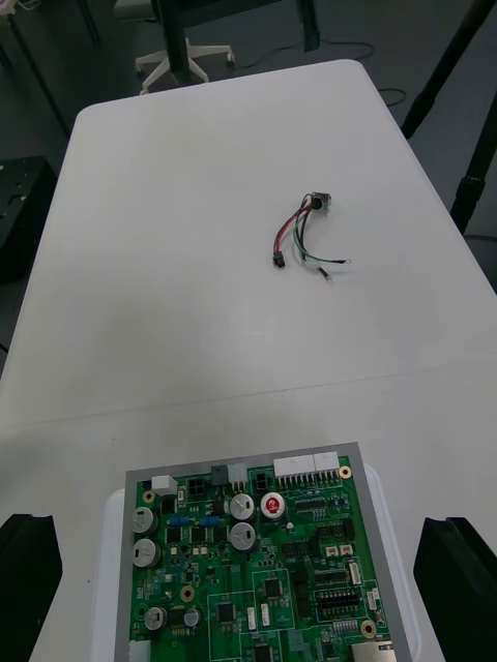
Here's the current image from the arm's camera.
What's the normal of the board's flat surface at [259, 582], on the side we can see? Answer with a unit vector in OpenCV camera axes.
[-0.11, -0.52, -0.85]
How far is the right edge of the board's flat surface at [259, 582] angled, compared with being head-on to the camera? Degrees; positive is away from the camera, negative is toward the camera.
-5
